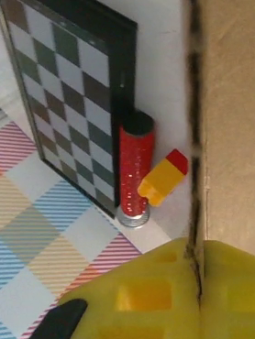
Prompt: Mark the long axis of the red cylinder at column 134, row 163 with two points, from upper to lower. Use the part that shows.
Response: column 139, row 111 and column 128, row 216

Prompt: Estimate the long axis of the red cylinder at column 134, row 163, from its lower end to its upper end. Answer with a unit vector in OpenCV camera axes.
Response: [0.05, -0.61, -0.79]

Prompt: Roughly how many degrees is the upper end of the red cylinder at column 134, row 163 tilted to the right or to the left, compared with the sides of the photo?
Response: 6° right

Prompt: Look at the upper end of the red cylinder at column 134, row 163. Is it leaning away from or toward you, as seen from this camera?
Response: toward

